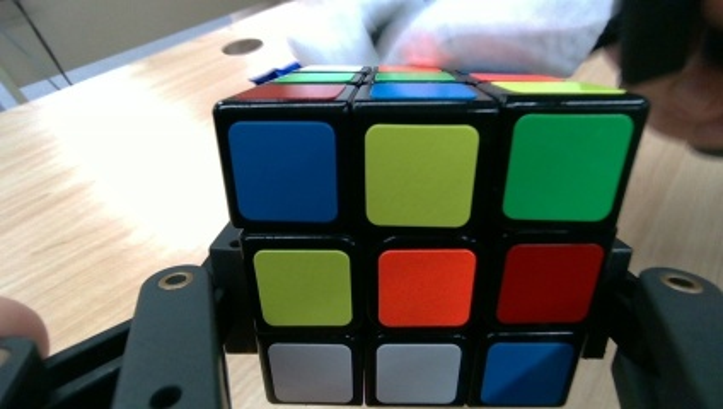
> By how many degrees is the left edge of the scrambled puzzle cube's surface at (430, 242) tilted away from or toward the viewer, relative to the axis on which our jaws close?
away by 3 degrees
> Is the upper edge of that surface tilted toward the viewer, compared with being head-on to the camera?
yes
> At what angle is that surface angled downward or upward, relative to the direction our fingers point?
down by 4 degrees
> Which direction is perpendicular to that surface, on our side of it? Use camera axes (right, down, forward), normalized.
(-0.05, 0.37, -0.93)
